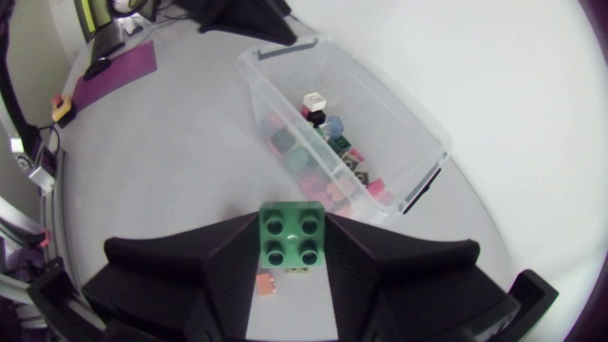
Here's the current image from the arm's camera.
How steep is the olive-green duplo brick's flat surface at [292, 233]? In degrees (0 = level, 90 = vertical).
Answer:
30°
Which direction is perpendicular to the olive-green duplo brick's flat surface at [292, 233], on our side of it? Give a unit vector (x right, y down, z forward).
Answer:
[0.03, 0.01, -1.00]
